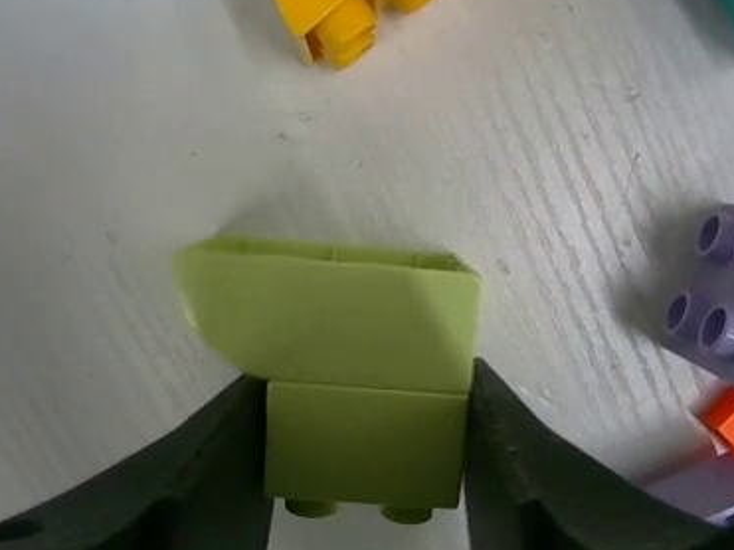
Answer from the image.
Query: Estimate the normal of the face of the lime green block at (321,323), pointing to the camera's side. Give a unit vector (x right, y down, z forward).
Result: [-0.04, 0.19, -0.98]
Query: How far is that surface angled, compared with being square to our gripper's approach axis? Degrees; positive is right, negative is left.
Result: 0
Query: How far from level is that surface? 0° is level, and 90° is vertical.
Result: 5°.
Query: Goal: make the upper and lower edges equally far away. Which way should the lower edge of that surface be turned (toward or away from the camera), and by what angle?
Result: Turn it toward the camera by 15°.
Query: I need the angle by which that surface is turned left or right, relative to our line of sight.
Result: Left by 5°.
